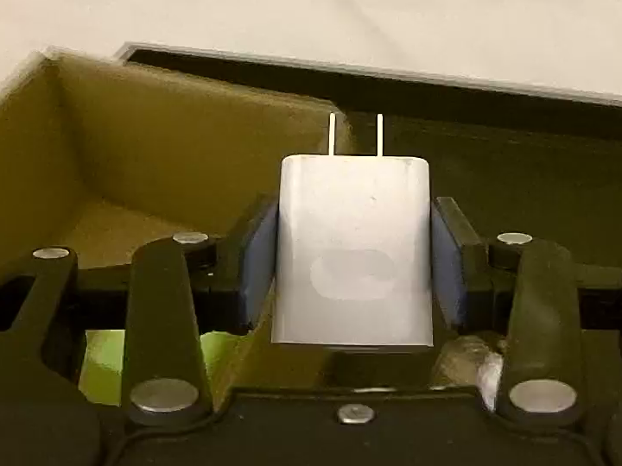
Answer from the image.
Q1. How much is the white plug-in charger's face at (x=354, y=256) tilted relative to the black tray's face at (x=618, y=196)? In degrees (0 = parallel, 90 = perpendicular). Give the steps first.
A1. Normal (right, down, forward): x=-0.10, y=-0.13, z=-0.99
Other normal: x=-0.08, y=-0.62, z=-0.78
Result: 31 degrees

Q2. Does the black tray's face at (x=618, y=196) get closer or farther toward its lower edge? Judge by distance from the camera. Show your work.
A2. Normal (right, down, forward): x=-0.08, y=-0.62, z=-0.78
Result: closer

